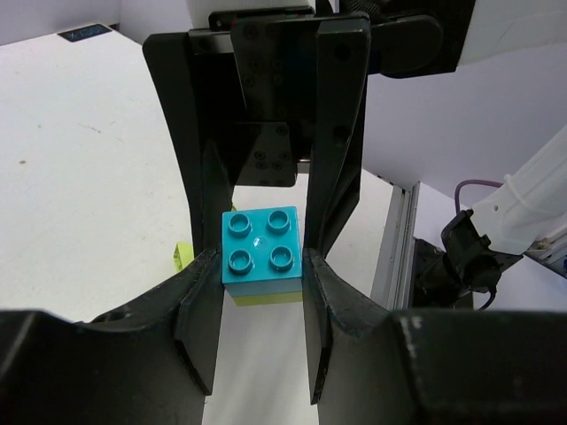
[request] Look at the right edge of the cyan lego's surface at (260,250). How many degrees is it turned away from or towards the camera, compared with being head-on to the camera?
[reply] towards by 7 deg
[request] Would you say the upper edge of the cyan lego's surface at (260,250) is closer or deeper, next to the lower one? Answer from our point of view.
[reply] deeper
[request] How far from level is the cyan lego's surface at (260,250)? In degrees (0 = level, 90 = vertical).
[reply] 28 deg
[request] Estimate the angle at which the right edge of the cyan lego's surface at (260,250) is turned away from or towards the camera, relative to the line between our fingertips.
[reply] towards by 3 deg
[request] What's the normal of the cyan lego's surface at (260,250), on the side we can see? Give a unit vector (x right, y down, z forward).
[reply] (-0.05, -0.48, -0.87)
